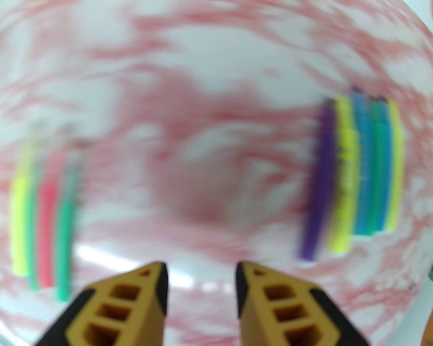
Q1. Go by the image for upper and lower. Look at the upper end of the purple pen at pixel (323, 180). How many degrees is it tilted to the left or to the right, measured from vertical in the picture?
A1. to the right by 8°

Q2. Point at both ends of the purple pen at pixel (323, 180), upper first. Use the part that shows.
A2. (328, 99) and (306, 260)

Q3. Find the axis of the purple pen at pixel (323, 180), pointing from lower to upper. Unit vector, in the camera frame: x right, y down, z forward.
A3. (0.15, -0.99, -0.01)

